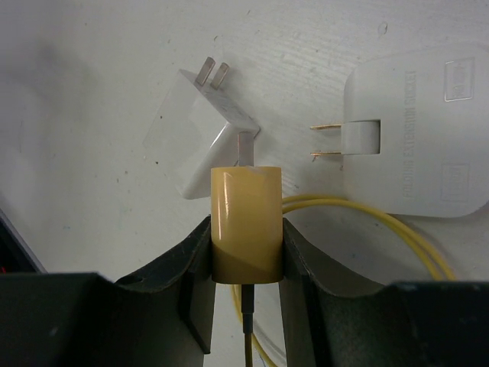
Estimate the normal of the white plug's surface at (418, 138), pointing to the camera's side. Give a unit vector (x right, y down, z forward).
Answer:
x=-0.61, y=0.07, z=-0.79
